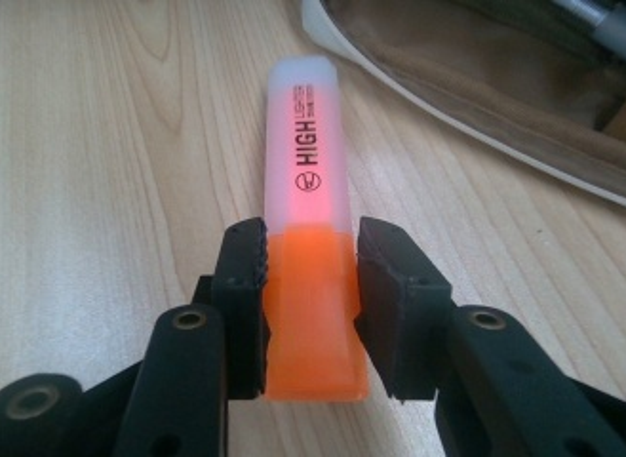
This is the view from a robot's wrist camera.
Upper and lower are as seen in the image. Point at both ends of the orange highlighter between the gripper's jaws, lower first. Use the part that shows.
x=318, y=400 and x=298, y=58
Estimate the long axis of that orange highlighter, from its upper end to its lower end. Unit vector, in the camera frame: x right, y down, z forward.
[0.05, 0.78, -0.62]
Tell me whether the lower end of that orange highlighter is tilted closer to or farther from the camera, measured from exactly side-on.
Closer.
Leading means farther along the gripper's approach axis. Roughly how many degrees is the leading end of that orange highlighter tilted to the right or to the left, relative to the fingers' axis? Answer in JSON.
{"direction": "none", "degrees": 0}
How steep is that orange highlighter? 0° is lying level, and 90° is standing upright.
15°.
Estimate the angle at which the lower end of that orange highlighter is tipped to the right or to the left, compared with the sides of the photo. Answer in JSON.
{"direction": "right", "degrees": 3}
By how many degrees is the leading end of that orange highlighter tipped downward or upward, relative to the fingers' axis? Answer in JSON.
{"direction": "up", "degrees": 33}
